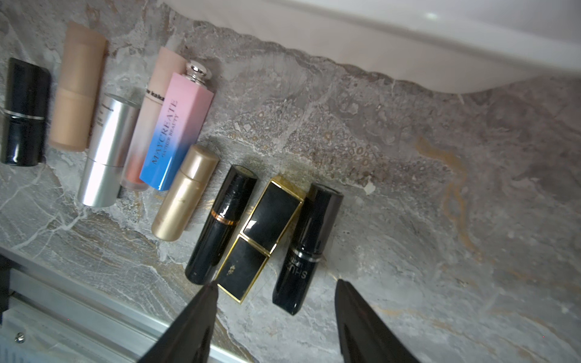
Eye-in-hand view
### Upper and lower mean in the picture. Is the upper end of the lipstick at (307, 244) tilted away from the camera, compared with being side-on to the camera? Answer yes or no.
no

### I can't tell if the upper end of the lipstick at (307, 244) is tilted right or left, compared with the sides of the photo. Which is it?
right

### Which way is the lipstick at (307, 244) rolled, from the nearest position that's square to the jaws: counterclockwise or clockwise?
clockwise

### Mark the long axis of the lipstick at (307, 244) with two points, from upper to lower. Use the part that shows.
(328, 187) and (283, 309)

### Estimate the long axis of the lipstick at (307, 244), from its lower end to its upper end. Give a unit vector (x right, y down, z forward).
x=0.34, y=-0.93, z=-0.13

